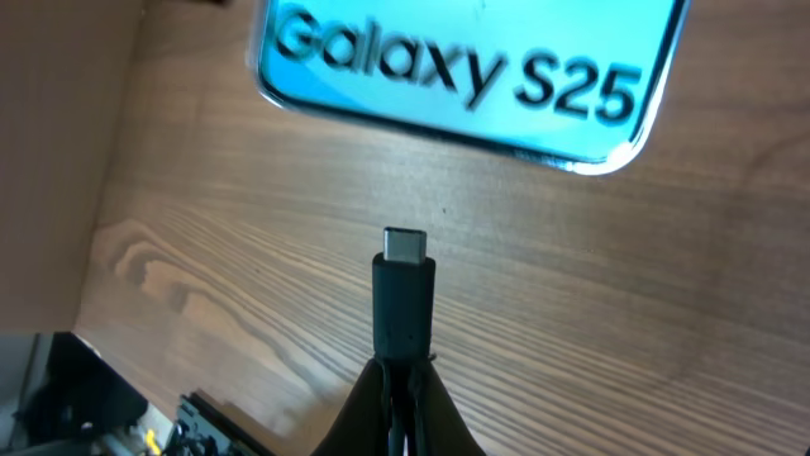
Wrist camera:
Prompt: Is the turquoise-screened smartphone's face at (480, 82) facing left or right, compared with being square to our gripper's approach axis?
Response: Left.

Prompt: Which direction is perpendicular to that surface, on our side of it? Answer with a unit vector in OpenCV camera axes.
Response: (-0.16, 0.12, -0.98)

